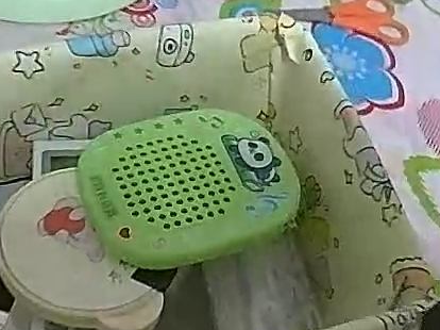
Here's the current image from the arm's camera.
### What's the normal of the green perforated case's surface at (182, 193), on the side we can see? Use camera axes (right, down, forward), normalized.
(0.15, -0.65, -0.75)

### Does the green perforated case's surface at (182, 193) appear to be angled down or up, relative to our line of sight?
up

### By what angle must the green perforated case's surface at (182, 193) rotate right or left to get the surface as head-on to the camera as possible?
turn it left by 8 degrees

